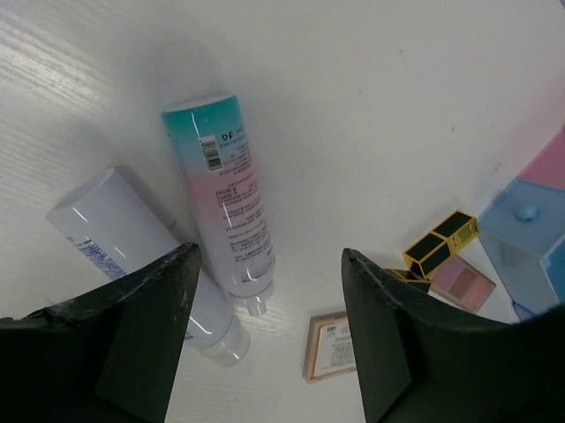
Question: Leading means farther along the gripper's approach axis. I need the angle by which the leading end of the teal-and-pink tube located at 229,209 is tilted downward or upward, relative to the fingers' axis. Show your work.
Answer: Ends: upper 196,100; lower 261,314
Axis, lower to upper (right, down, forward): [-0.20, -0.88, -0.42]
Fingers: [0.01, -0.77, 0.64]
Result: 66 degrees up

